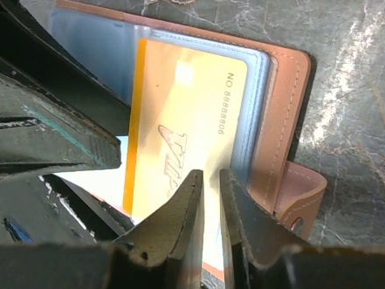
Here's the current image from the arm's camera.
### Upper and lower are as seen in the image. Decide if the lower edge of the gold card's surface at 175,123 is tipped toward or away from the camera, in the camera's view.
Away

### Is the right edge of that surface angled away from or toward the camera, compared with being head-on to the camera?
Toward

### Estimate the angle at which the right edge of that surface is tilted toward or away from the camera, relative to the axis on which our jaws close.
33 deg toward

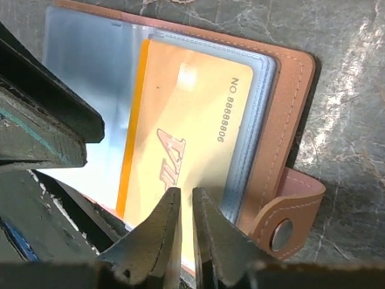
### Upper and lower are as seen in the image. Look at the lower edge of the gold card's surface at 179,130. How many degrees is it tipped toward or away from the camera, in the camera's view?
4 deg away

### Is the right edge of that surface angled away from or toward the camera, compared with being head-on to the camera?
Toward

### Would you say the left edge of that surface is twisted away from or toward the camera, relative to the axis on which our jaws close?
Away

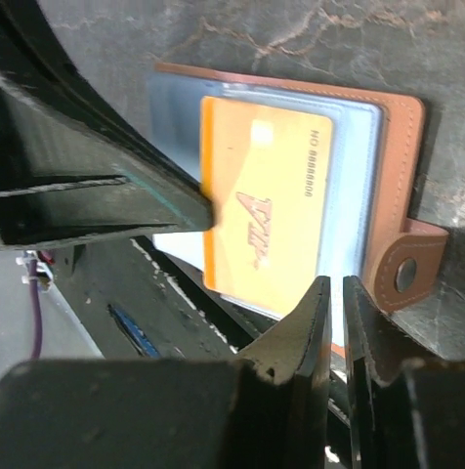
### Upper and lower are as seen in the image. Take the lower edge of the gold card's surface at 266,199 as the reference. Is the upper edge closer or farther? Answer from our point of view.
Closer

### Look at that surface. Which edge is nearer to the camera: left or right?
Right

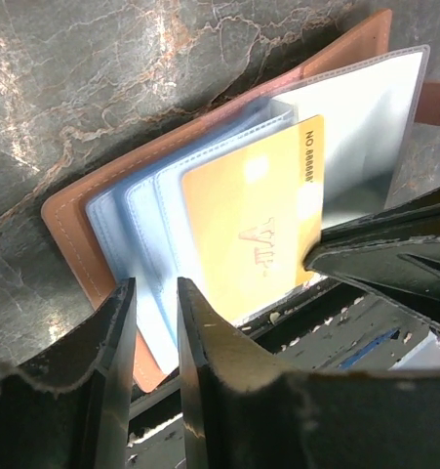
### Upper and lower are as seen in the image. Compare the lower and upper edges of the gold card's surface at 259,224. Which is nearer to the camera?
Upper

